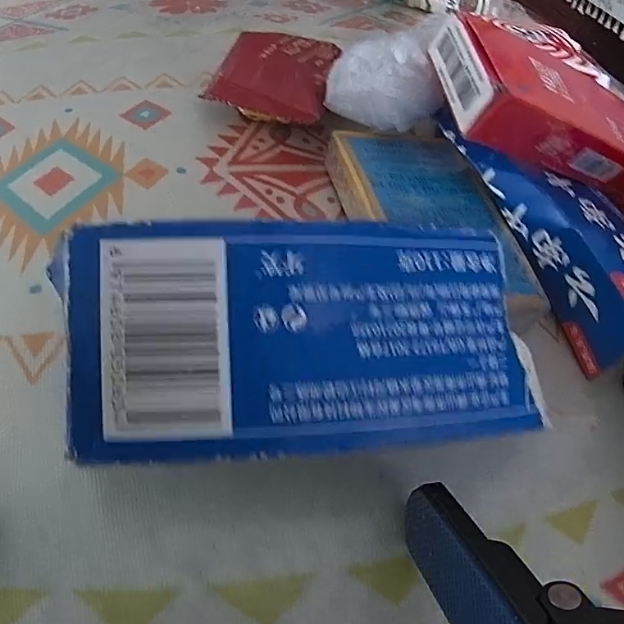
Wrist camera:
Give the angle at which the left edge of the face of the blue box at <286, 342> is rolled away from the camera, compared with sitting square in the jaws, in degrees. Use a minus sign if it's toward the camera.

0

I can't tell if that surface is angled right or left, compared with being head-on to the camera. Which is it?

Right.

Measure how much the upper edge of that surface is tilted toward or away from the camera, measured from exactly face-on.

Away by 7°.

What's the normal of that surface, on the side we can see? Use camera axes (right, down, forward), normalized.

(0.25, -0.18, -0.95)

